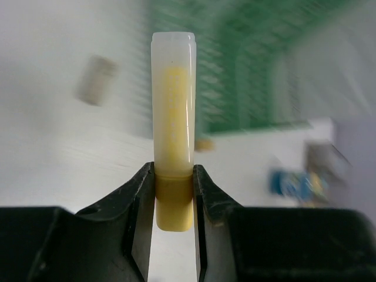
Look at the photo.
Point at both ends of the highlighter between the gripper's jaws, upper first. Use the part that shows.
(173, 31) and (174, 231)

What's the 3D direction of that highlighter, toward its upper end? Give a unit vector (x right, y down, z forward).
(0.00, -0.99, -0.12)

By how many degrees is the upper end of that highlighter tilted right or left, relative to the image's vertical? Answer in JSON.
{"direction": "none", "degrees": 0}

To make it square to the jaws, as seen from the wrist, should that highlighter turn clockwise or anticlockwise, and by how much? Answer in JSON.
{"turn": "none", "degrees": 0}

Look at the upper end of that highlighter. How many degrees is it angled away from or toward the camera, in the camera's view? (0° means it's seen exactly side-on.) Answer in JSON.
{"direction": "toward", "degrees": 6}

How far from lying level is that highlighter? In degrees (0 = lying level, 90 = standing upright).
9 deg

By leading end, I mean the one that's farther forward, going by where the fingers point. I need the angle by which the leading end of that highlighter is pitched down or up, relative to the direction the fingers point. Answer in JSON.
{"direction": "up", "degrees": 47}

